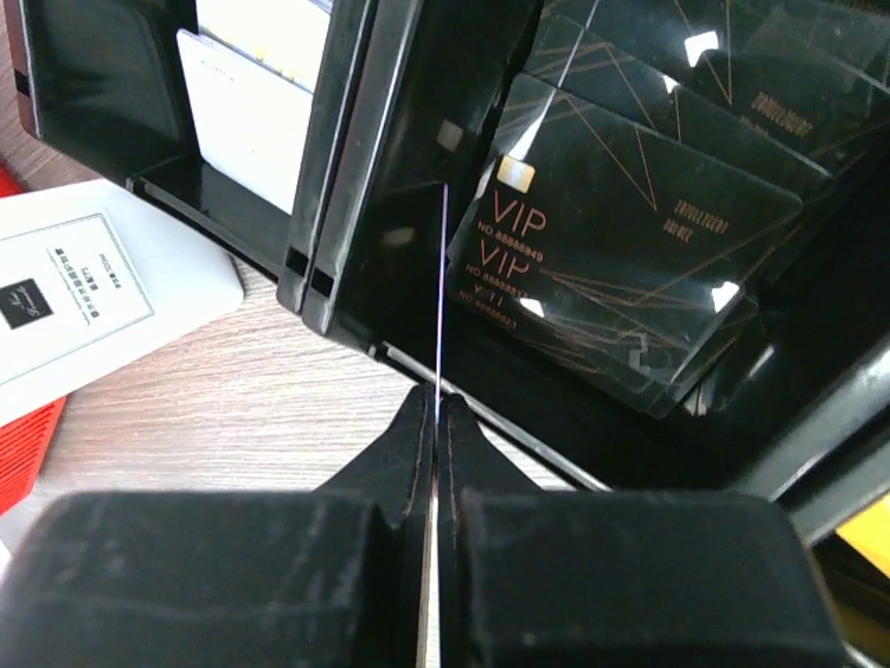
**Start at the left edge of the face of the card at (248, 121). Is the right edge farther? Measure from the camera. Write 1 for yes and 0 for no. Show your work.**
Normal (right, down, forward): [-0.47, 0.55, -0.69]
Result: 0

